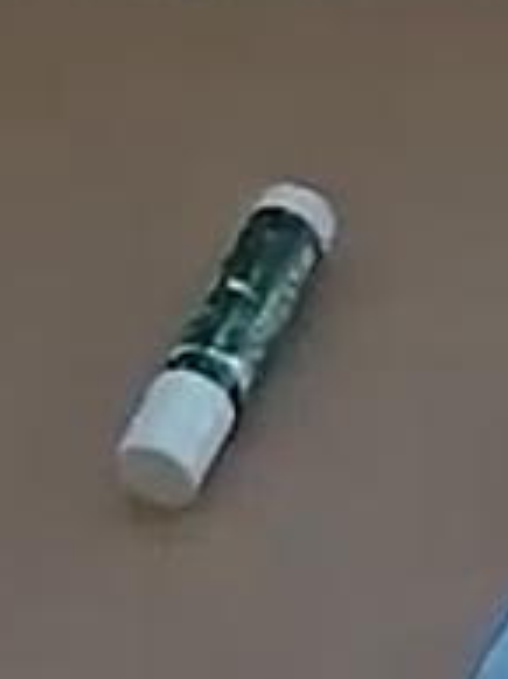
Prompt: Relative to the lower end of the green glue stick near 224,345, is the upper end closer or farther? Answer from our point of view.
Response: Farther

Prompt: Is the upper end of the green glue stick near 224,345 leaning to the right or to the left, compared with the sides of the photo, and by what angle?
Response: To the right by 30 deg

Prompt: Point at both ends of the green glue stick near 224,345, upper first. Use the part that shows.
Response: 315,191 and 136,501

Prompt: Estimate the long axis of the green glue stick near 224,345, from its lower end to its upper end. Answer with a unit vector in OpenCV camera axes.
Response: [0.38, -0.67, 0.63]

